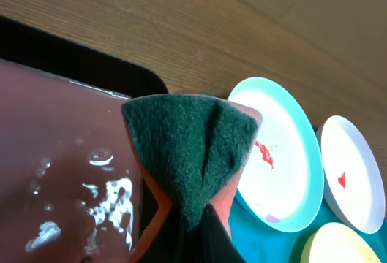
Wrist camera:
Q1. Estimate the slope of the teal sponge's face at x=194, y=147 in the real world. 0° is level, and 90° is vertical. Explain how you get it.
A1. Normal (right, down, forward): (0.18, -0.25, -0.95)
Up: (0.55, -0.39, -0.74)
Result: 26 deg

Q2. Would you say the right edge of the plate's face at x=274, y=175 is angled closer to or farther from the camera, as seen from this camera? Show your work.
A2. Normal (right, down, forward): (0.54, -0.28, -0.79)
Result: Farther from the camera

